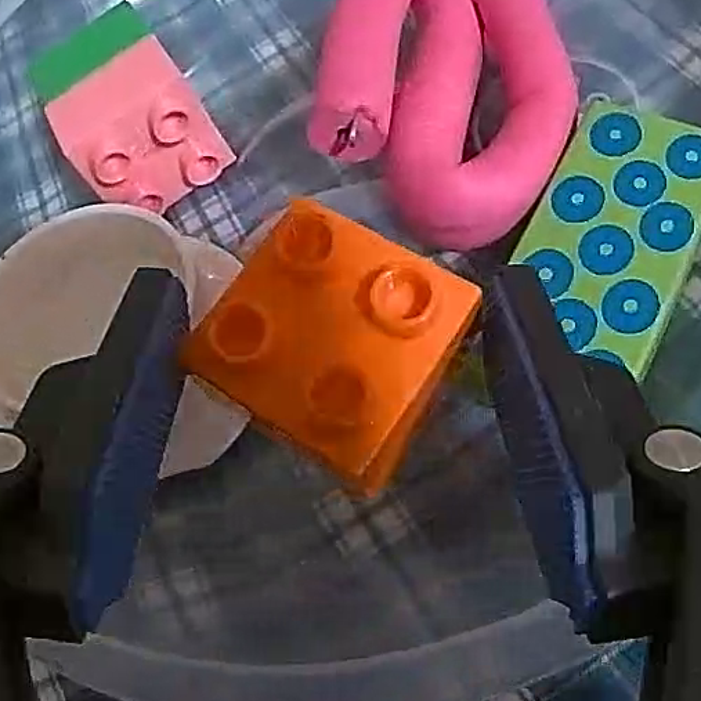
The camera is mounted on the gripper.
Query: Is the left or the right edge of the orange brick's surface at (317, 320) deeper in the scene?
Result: the left edge
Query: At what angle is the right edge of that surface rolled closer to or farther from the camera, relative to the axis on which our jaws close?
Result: closer to the camera by 8 degrees
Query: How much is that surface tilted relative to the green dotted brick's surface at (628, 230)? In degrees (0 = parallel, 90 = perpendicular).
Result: 12 degrees
